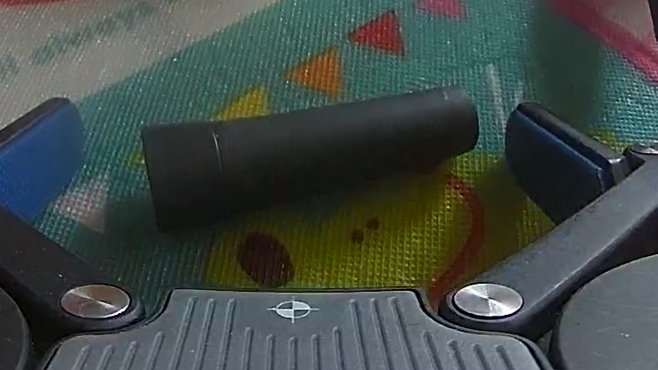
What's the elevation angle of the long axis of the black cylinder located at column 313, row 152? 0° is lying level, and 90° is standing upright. 9°.
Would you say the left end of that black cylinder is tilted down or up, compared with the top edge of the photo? Down.
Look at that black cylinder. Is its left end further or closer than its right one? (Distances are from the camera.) Closer.
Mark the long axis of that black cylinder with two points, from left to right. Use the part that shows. column 148, row 180 and column 476, row 116
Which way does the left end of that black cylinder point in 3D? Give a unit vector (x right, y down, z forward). (-0.91, 0.20, -0.37)
